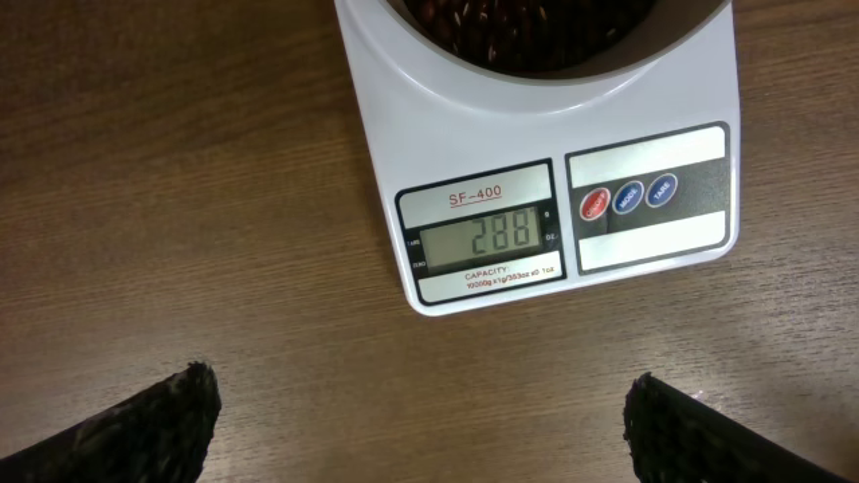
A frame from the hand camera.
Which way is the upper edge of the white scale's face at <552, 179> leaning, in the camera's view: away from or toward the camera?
Toward
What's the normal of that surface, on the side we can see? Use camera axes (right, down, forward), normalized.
x=0.00, y=0.29, z=-0.96
